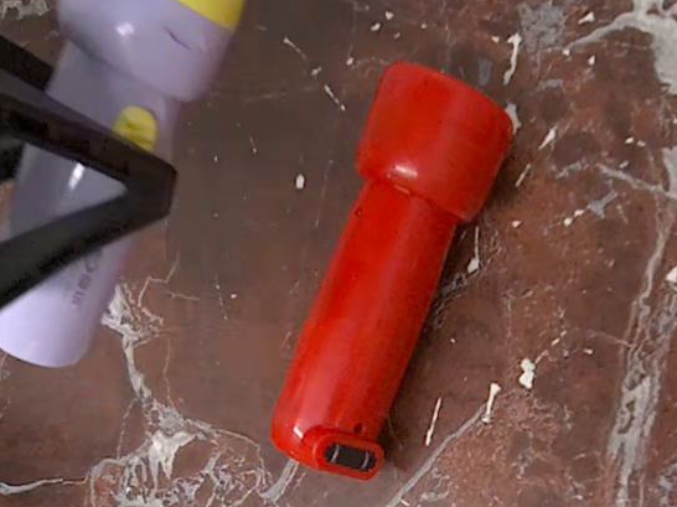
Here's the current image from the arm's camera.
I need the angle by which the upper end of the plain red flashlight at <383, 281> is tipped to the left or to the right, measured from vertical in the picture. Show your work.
Ends: upper <458, 81>; lower <313, 467>
Result: 21 deg to the right
